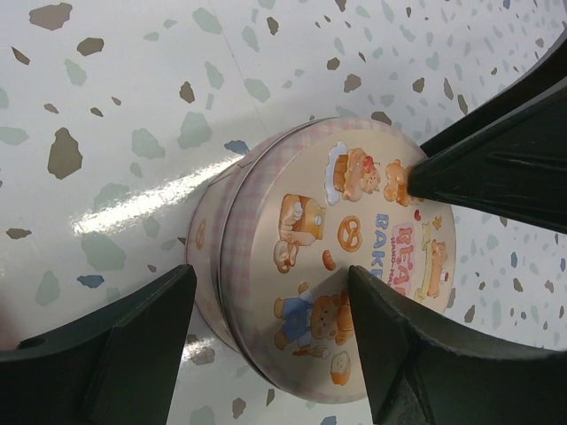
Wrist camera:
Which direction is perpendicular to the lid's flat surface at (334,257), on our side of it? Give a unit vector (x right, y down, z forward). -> [0.50, 0.01, -0.86]
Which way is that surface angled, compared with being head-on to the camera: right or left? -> Right.
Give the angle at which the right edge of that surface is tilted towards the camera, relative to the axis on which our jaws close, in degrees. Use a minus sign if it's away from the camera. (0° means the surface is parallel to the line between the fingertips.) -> -30
